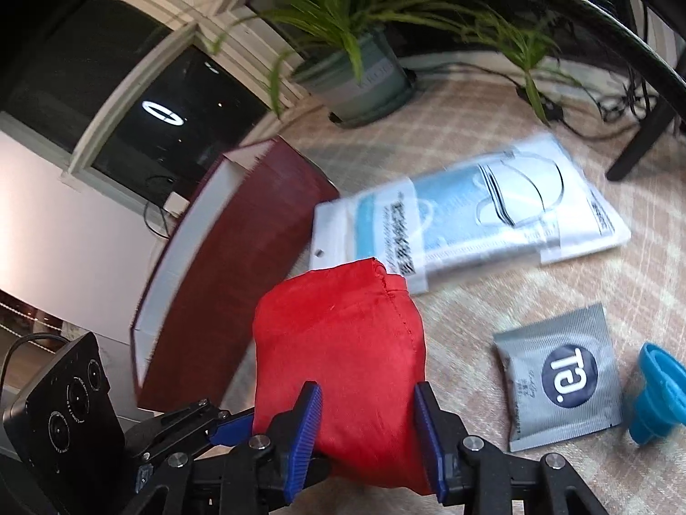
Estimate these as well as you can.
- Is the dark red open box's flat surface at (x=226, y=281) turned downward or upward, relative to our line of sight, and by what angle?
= 20° downward
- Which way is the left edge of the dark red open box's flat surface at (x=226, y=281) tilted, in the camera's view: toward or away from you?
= toward me
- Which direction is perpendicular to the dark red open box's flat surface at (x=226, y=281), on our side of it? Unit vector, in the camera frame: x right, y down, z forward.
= [0.64, 0.28, -0.72]
